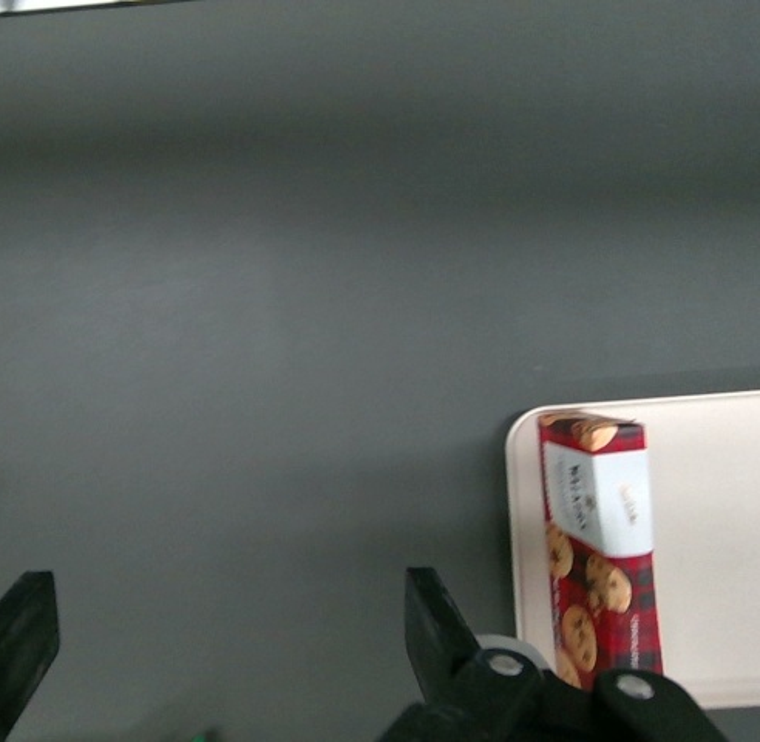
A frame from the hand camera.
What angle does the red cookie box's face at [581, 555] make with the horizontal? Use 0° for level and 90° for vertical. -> 89°
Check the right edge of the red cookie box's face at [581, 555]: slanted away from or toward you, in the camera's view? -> Toward
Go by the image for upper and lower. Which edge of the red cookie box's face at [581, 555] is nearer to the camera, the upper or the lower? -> The upper edge
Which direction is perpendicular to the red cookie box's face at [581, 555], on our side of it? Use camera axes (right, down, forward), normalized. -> x=-0.98, y=0.09, z=-0.18
